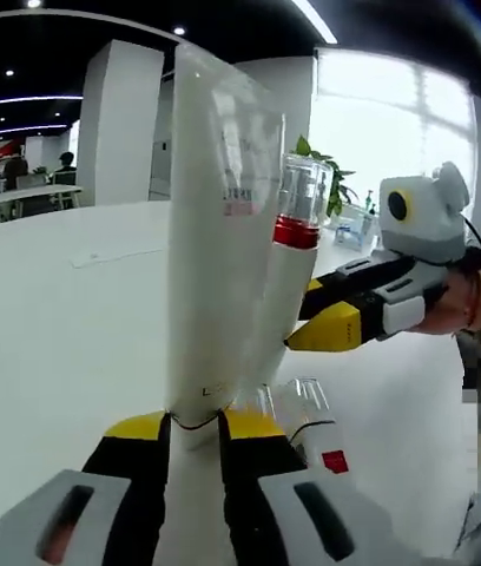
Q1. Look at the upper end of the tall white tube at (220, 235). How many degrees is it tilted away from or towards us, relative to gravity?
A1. 3 degrees away from us

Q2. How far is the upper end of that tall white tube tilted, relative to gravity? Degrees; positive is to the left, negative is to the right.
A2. 2

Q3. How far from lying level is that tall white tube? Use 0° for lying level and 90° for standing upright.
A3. 86 degrees

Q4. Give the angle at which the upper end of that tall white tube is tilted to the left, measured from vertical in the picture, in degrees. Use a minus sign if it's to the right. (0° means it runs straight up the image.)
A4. -5

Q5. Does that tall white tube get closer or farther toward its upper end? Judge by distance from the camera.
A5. closer

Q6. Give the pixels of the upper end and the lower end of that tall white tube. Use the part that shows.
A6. (233, 46) and (197, 428)

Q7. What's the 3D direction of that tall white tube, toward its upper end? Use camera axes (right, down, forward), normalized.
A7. (0.14, -0.92, -0.36)

